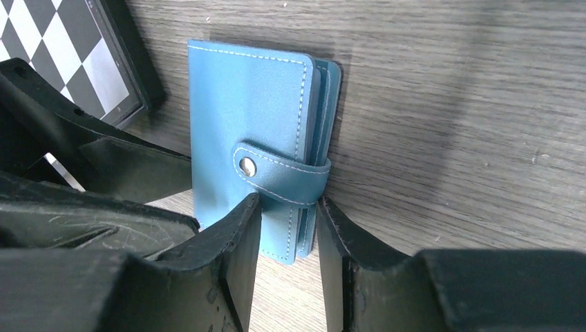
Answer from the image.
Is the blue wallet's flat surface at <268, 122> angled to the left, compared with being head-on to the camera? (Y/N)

Y

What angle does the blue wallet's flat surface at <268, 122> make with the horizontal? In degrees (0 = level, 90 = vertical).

1 deg

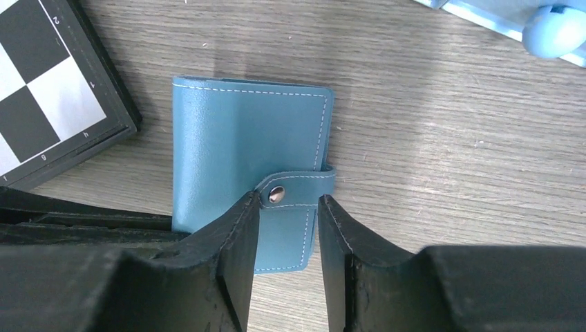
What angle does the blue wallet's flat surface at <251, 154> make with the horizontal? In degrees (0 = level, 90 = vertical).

27 deg

